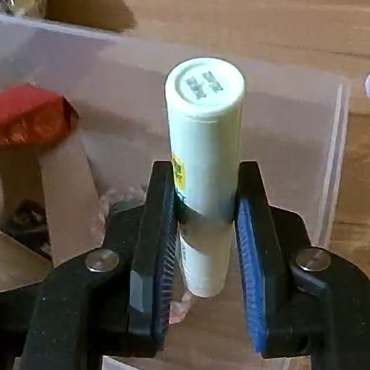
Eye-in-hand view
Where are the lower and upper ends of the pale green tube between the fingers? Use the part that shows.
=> x=207, y=298 and x=203, y=57
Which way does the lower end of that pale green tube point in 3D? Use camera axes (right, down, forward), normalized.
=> [0.04, 0.65, 0.76]
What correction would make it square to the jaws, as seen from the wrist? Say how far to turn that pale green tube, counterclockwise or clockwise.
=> Turn it clockwise by 2°.
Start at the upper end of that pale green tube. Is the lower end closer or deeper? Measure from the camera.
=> Deeper.
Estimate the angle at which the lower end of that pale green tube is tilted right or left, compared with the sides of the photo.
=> Right by 1°.
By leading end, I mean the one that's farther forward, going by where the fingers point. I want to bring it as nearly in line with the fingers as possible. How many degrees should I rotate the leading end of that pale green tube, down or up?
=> Turn it up by 71°.
